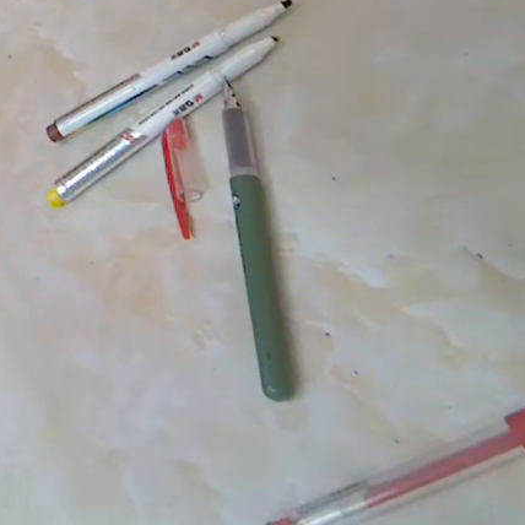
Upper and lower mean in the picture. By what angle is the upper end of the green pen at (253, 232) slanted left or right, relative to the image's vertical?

left by 9 deg

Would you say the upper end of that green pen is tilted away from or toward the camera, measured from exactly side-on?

away from the camera

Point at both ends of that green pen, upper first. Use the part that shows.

(228, 81) and (281, 400)

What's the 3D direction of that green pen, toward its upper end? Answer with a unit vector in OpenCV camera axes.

(-0.09, -0.94, 0.32)

